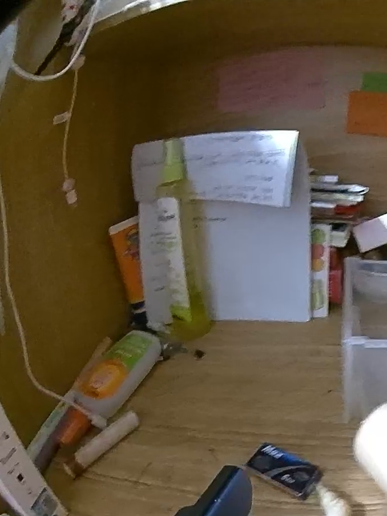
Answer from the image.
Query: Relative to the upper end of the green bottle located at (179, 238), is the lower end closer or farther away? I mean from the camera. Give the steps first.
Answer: Ends: lower (197, 337); upper (173, 138)
Axis, upper to lower (right, down, forward): x=0.17, y=0.96, z=0.23
Result: farther away
